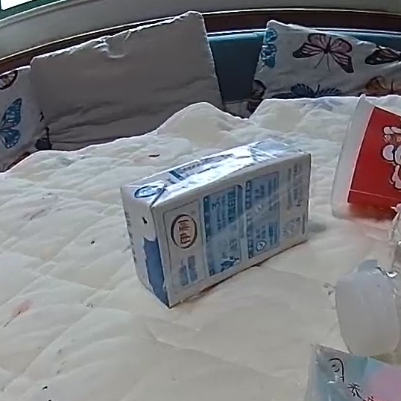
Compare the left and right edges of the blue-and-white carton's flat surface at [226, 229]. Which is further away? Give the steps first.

Normal (right, down, forward): (0.53, 0.32, -0.79)
Result: right

